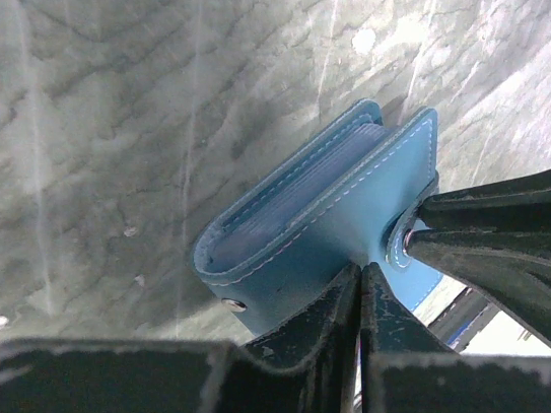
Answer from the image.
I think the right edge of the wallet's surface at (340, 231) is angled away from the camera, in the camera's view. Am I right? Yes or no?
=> yes
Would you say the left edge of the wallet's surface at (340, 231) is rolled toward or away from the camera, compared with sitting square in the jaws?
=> toward the camera
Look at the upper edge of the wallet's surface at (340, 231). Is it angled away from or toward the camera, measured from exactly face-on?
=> toward the camera
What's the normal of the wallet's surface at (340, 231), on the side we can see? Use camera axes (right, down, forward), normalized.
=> (0.57, 0.49, -0.66)
